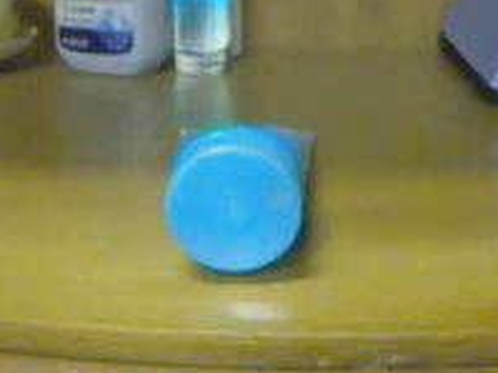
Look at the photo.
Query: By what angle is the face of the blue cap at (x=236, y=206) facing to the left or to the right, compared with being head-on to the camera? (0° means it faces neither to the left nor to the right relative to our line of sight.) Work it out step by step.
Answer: Normal (right, down, forward): x=-0.06, y=0.30, z=-0.95
Result: 4 deg left.
